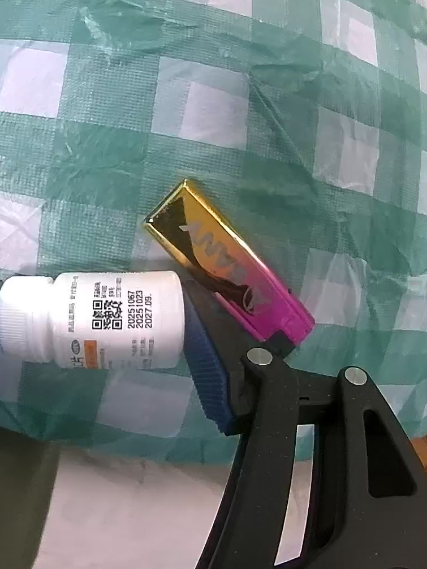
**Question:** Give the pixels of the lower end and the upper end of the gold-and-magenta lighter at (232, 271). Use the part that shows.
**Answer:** (300, 343) and (161, 201)

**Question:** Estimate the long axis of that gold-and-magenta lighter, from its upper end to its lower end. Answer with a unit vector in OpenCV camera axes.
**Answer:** x=0.68, y=0.66, z=0.32

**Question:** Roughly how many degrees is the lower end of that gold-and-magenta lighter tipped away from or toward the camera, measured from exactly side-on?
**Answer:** 22 deg away

